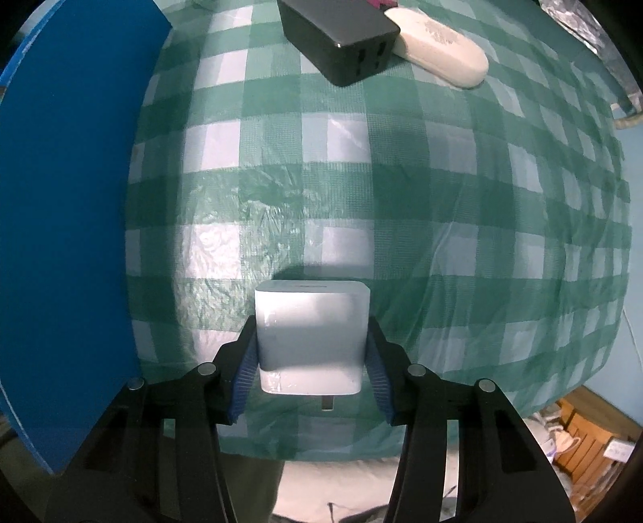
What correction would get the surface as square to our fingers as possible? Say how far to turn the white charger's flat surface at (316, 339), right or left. turn it 1° right
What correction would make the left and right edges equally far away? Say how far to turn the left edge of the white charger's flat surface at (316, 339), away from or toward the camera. turn it 1° away from the camera
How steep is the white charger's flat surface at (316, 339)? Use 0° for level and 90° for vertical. 2°
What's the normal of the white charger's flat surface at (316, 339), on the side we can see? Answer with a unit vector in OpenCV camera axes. (0.03, 0.06, -1.00)
